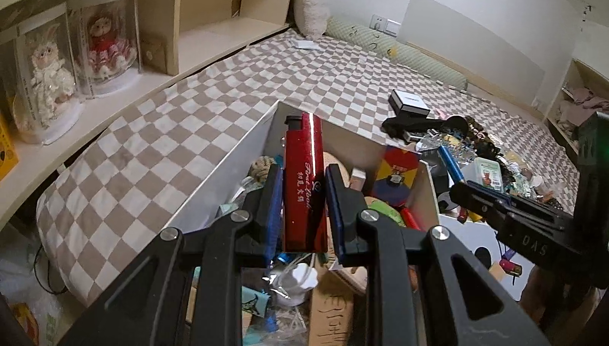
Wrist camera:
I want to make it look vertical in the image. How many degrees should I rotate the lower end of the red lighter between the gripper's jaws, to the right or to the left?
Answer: Turn it left by 1°
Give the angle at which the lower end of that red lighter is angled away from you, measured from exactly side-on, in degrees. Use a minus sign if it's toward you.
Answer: -17
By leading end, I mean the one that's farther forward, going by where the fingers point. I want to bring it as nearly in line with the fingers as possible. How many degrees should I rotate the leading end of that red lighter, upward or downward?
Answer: Turn it down by 42°
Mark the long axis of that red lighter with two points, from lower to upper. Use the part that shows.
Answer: (305,252) and (303,112)
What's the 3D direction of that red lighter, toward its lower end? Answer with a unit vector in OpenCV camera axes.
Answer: [0.01, 0.95, -0.31]
